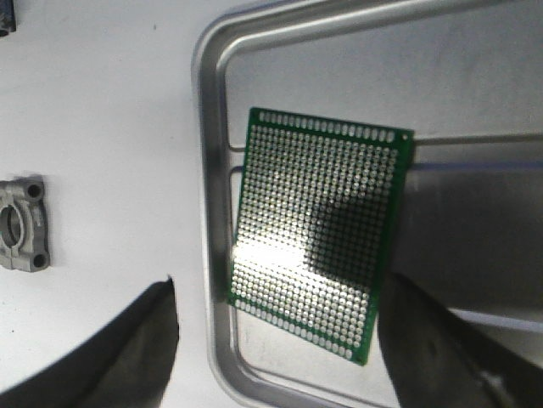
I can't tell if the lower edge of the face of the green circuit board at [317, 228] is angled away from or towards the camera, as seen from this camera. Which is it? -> Away from the camera
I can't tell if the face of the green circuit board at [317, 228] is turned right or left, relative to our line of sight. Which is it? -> Left
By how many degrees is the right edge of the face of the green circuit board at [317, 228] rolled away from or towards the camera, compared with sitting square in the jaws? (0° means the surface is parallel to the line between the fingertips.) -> Towards the camera by 32°
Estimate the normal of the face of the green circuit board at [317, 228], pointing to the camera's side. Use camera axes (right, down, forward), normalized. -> x=-0.54, y=0.13, z=-0.83
